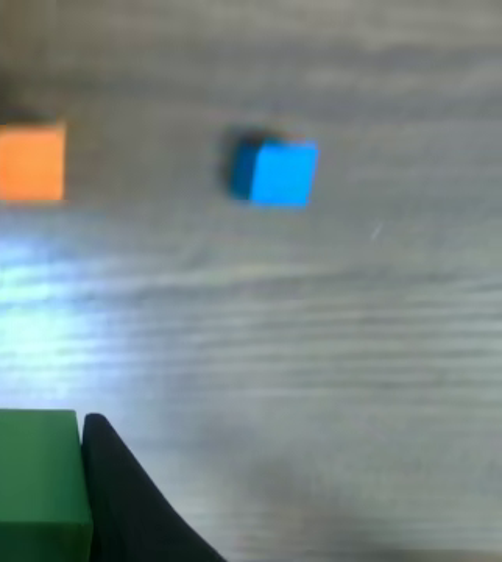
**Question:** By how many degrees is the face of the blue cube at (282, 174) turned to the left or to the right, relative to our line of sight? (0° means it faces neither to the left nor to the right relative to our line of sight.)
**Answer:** 25° right

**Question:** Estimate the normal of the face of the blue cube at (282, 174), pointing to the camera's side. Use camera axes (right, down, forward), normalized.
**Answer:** [0.37, 0.23, -0.90]

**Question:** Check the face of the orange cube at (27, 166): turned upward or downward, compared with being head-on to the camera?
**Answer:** Down

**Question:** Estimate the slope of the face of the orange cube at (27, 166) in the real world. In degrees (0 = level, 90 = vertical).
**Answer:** 7°

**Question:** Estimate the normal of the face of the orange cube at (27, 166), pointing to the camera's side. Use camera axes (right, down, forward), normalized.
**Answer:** [0.35, 0.36, -0.86]

